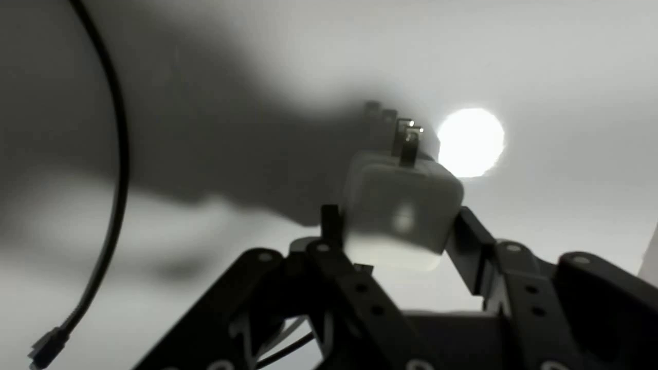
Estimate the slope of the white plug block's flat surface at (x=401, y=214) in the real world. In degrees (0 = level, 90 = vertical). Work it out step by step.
Normal (right, down, forward): x=-0.07, y=0.26, z=-0.96
Up: x=0.12, y=0.39, z=-0.91
Result: 13°
